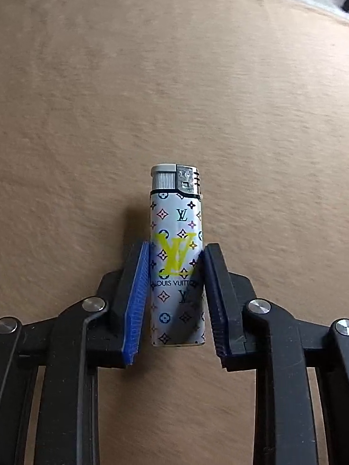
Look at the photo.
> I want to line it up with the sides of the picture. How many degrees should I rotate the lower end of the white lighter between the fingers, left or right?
0°
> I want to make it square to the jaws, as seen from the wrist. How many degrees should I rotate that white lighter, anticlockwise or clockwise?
0°
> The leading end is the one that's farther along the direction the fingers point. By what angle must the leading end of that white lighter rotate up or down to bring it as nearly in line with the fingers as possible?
turn it 51° down
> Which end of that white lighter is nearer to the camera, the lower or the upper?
lower
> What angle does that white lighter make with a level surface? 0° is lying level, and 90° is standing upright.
1°
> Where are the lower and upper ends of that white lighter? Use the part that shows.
column 177, row 346 and column 176, row 163
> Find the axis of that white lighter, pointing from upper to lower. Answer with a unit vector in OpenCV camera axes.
[0.00, 0.98, -0.21]
